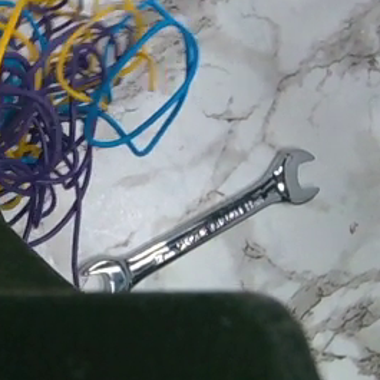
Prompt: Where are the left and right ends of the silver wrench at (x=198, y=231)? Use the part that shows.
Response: (x=88, y=292) and (x=318, y=164)

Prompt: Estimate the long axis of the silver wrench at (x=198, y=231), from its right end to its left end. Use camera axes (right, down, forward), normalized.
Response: [-0.75, 0.42, -0.51]

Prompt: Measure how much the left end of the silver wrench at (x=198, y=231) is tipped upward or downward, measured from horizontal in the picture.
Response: Down by 29 degrees.

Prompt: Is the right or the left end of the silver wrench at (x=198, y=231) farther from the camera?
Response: Right.

